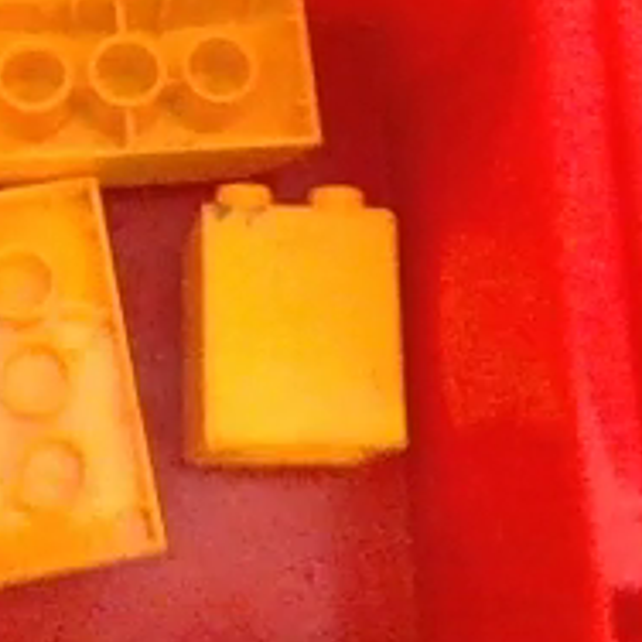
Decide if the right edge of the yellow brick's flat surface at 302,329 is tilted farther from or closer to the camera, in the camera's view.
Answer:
farther
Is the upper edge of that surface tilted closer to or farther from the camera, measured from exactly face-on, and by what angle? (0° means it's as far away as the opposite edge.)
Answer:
10 deg farther
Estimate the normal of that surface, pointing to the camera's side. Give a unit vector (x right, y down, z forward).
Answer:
(0.23, -0.18, -0.96)
